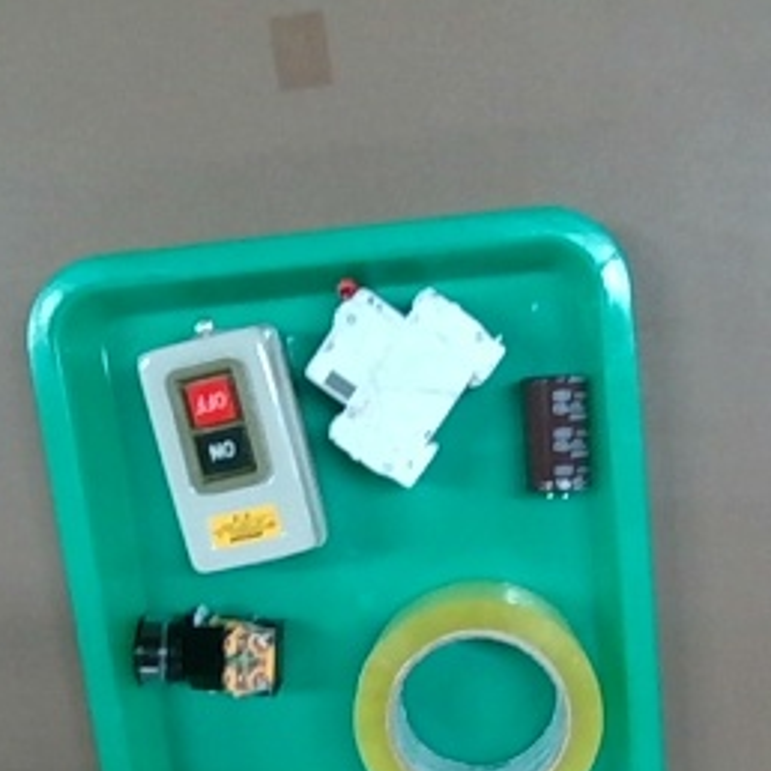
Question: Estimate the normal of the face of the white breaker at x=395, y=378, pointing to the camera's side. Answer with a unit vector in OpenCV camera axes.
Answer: [-0.08, 0.00, -1.00]

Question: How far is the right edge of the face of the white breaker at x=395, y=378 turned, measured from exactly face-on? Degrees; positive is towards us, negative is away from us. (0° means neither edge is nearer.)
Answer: 4

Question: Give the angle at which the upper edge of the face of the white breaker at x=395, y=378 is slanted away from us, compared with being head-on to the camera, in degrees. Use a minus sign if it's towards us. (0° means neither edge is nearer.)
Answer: 0

